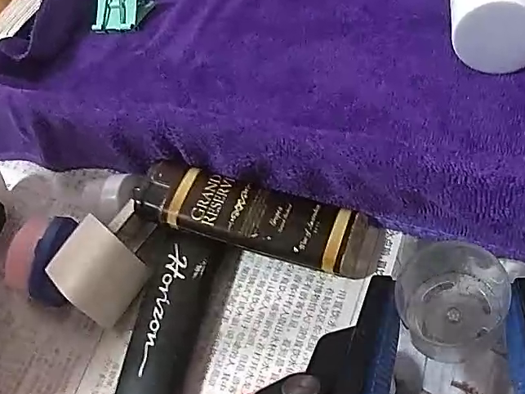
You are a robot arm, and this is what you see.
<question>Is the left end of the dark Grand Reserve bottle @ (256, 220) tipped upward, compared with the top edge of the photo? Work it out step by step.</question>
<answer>Ends: left (135, 182); right (380, 255)
Result: yes</answer>
